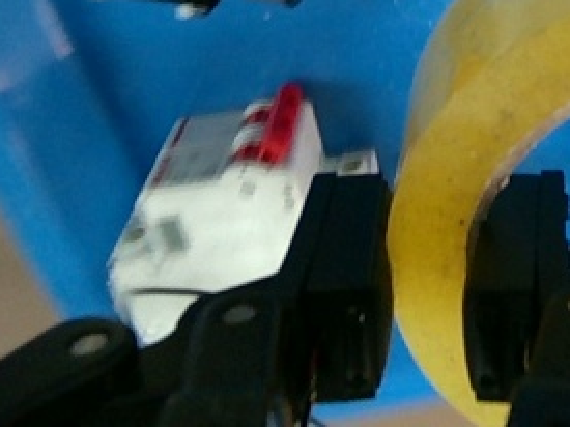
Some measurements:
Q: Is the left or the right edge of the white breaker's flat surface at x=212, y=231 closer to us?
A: the right edge
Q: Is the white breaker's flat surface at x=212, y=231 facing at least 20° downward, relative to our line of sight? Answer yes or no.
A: yes
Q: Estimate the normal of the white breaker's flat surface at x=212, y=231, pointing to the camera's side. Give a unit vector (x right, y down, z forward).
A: (-0.13, 0.65, -0.75)
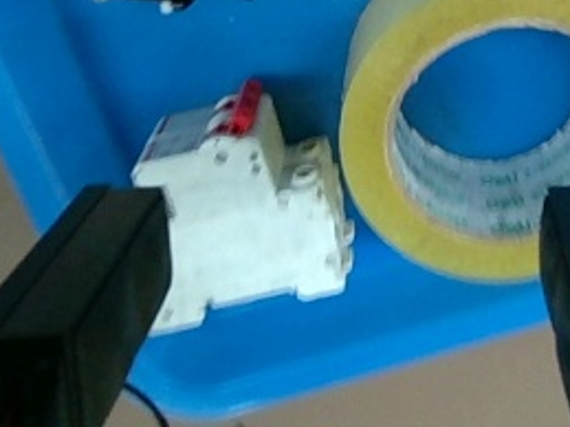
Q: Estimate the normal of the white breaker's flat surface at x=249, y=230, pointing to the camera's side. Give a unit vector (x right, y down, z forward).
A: (-0.05, 0.54, -0.84)
